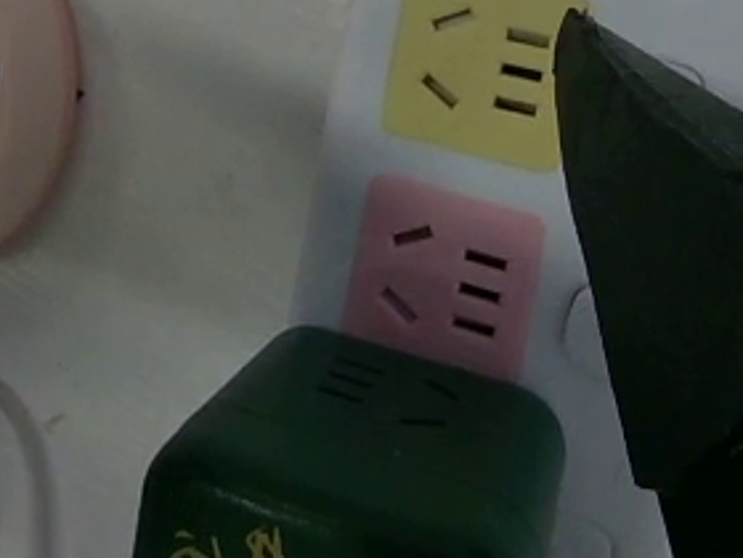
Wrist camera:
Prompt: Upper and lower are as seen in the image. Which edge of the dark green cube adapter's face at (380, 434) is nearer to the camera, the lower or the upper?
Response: The lower edge

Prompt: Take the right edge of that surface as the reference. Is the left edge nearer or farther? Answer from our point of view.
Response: Nearer

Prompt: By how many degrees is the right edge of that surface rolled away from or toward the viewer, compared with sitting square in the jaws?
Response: Away from the viewer by 9 degrees

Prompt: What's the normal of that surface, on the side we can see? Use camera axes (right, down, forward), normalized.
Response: x=0.17, y=-0.92, z=-0.35

